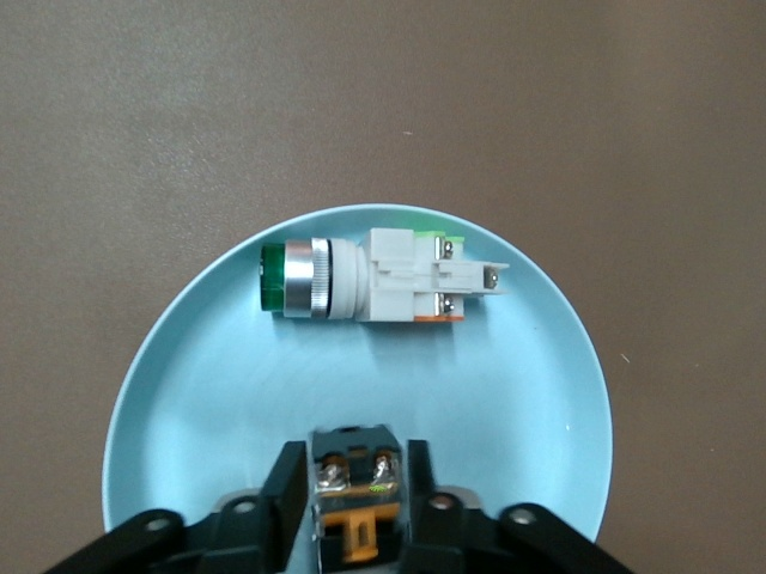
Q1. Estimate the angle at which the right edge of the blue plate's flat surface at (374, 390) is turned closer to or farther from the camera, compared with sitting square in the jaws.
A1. 13° farther from the camera

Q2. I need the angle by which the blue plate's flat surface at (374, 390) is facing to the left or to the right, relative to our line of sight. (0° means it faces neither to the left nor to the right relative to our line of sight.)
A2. 11° to the right

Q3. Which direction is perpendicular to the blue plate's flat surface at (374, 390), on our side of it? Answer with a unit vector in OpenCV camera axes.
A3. (0.21, -0.05, -0.98)

